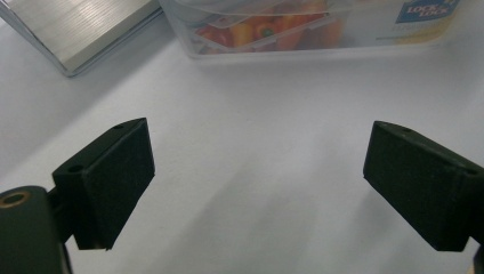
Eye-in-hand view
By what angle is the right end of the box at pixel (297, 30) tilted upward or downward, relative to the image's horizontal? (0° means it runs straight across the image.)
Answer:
upward by 2 degrees
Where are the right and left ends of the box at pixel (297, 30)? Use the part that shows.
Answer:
(464, 25) and (164, 34)
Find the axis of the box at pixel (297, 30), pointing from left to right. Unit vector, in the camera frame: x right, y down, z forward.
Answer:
(1.00, 0.01, -0.09)
